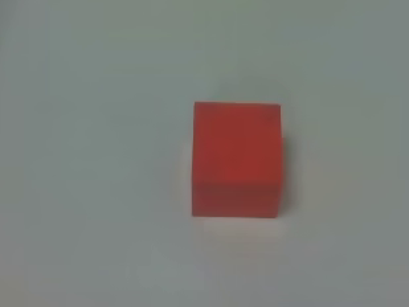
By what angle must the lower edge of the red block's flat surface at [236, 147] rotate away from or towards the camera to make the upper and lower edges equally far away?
turn it 27 deg away from the camera
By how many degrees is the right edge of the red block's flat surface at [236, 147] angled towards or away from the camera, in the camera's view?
3 deg away
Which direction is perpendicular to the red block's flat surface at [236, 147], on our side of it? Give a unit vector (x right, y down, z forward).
(0.01, -0.45, -0.89)
